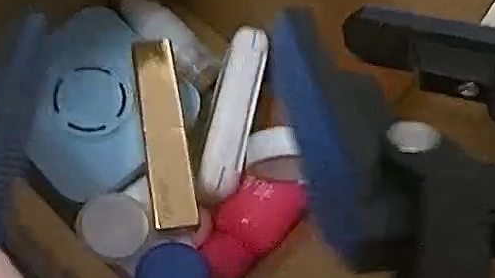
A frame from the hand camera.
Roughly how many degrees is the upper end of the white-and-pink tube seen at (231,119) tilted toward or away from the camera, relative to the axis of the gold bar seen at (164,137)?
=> 0 degrees
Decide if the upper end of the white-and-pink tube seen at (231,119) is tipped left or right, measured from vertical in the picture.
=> Right
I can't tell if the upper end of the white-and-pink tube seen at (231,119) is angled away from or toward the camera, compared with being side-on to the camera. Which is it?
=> Away
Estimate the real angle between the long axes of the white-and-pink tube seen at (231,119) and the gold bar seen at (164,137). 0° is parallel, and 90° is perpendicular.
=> 22 degrees
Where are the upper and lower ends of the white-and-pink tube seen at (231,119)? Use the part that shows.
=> (252,26) and (209,211)
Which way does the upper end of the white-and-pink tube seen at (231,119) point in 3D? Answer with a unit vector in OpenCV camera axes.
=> x=0.19, y=-0.93, z=0.33
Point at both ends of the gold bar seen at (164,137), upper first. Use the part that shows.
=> (151,36) and (178,236)
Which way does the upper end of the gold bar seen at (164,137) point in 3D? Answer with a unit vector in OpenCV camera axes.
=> x=-0.19, y=-0.93, z=0.32
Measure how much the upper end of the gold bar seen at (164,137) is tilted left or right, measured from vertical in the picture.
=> 8 degrees left
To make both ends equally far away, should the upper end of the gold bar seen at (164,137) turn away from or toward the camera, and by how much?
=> Turn it 21 degrees toward the camera
